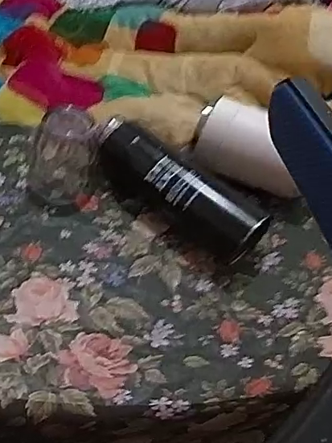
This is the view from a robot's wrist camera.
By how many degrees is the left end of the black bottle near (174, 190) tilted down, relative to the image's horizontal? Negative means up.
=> -35
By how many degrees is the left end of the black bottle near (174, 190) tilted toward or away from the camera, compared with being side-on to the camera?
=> away by 21 deg
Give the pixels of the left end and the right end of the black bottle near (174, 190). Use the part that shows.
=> (93, 131) and (256, 245)
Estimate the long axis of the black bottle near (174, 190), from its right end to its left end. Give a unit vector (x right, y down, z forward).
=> (-0.74, -0.59, 0.33)
